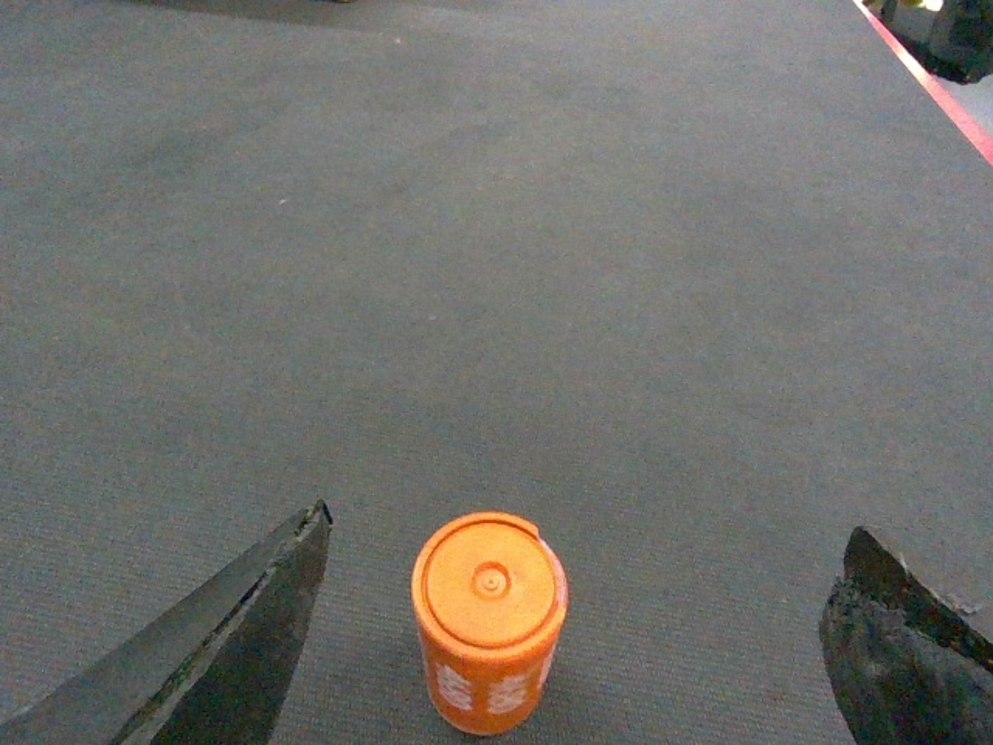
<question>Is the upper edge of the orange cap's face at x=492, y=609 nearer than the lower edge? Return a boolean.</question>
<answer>False</answer>
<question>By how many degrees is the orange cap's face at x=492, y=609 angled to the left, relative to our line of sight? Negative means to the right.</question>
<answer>-1</answer>
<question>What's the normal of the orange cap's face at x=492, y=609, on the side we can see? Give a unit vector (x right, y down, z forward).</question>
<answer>x=0.02, y=-0.69, z=-0.72</answer>
